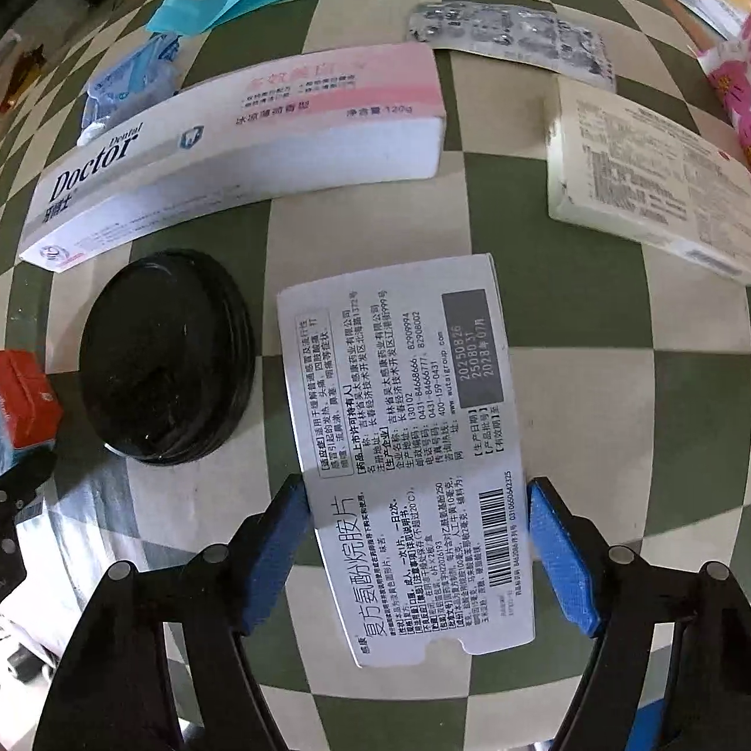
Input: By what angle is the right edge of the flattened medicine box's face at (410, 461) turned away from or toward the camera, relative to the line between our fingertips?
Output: 1° away
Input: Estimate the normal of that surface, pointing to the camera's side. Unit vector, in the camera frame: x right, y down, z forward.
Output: (-0.09, -0.03, -1.00)
